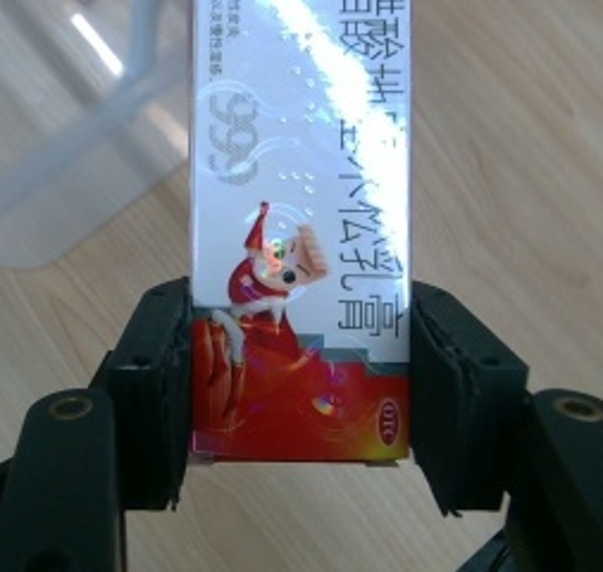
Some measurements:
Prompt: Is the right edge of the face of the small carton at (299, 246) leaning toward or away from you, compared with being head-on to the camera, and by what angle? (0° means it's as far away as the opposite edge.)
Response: 3 deg away

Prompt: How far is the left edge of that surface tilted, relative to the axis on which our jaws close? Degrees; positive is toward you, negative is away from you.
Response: -2

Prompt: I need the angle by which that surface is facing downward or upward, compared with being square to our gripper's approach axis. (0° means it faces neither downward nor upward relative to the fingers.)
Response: 20 deg up

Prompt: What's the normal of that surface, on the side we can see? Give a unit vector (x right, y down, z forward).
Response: [0.06, -0.03, -1.00]

